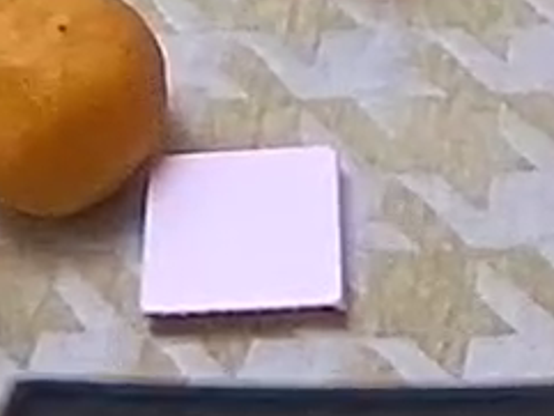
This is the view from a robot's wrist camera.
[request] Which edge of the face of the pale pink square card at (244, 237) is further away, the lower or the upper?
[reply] Upper
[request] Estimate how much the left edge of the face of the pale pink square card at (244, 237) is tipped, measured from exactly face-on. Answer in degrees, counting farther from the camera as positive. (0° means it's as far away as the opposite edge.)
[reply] 9
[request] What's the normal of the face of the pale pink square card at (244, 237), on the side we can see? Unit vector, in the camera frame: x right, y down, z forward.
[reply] (-0.12, -0.55, -0.83)
